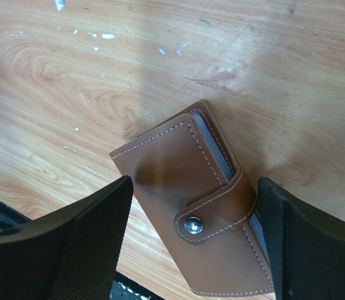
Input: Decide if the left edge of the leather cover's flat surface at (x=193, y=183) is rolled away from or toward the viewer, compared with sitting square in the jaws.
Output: away
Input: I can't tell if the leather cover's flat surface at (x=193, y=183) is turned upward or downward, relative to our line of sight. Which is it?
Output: down
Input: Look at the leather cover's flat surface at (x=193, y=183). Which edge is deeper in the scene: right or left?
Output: left
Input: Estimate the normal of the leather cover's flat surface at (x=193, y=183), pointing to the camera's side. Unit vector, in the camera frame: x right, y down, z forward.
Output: x=-0.44, y=0.31, z=-0.85
